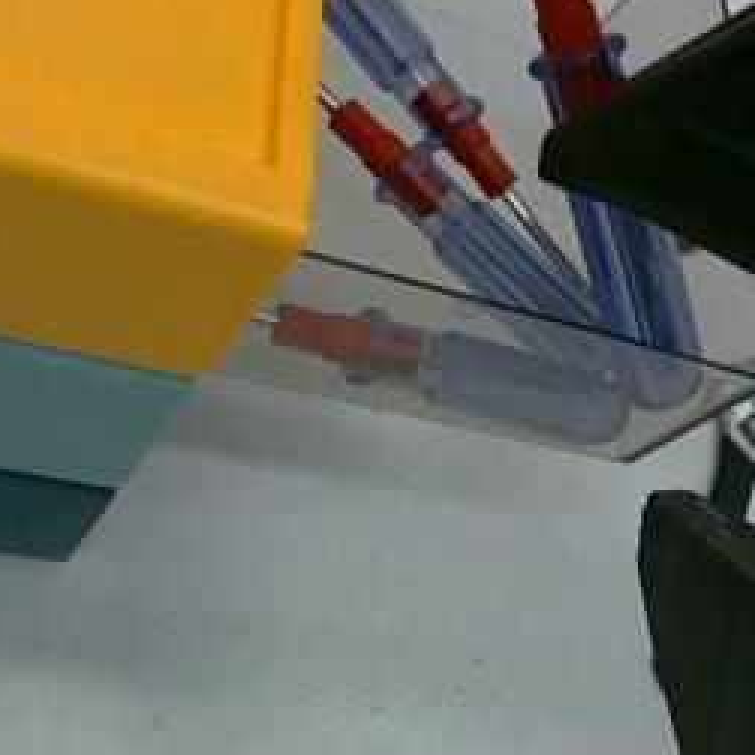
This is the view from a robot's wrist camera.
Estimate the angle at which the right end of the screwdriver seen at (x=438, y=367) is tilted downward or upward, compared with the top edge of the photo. Down by 16 degrees.
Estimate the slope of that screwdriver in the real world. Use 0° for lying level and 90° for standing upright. 2 degrees.
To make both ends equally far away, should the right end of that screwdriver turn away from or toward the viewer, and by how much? Turn it toward the viewer by 21 degrees.
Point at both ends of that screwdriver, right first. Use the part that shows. (x=627, y=421) and (x=254, y=314)
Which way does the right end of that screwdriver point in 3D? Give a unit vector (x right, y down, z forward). x=0.92, y=0.26, z=0.31
